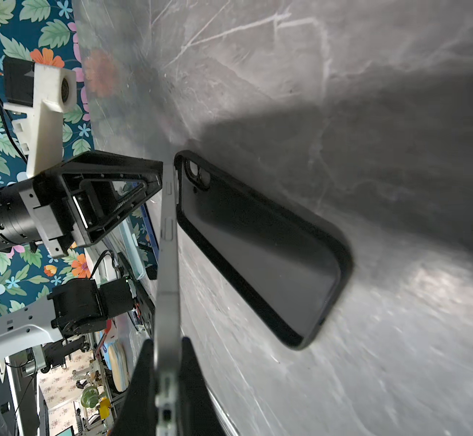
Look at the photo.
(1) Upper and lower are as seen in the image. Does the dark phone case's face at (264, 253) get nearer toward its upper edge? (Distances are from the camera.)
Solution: yep
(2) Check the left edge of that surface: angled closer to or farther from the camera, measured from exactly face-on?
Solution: farther
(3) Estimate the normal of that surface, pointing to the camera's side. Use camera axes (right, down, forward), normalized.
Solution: (-0.74, 0.24, -0.63)
